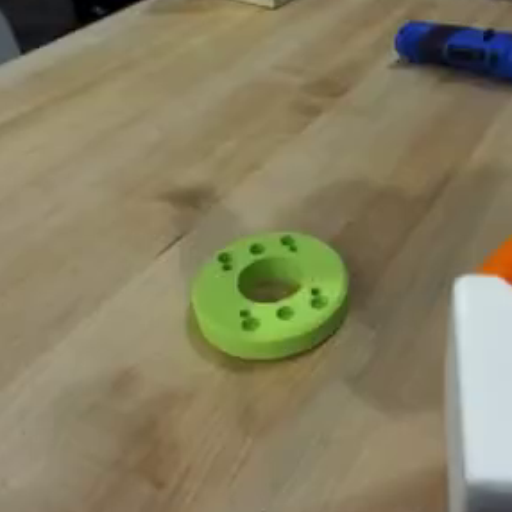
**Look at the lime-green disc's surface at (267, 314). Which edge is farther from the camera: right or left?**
left

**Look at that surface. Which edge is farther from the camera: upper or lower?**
upper

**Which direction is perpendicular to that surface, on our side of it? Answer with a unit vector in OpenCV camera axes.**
x=-0.12, y=-0.73, z=-0.67

